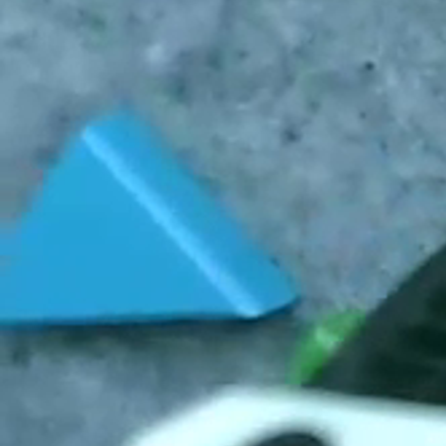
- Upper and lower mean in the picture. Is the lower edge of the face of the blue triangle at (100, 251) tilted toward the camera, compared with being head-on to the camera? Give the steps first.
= Normal (right, down, forward): x=-0.63, y=0.14, z=-0.76
Result: No.
